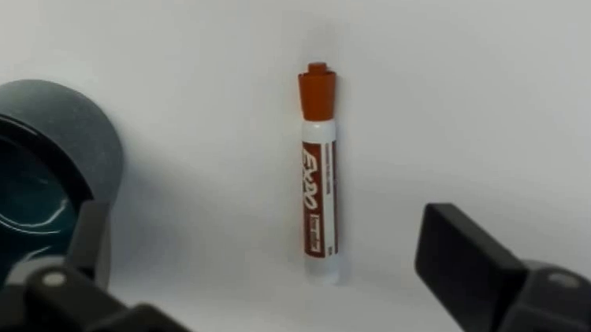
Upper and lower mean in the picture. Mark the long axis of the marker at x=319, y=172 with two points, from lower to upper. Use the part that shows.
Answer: x=321, y=282 and x=316, y=62
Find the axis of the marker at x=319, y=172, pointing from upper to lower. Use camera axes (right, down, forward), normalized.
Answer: [0.03, 0.93, 0.36]
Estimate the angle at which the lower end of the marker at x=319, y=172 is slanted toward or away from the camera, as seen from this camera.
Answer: 23° away from the camera.
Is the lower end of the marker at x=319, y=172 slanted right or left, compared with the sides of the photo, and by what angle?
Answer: 1° right.
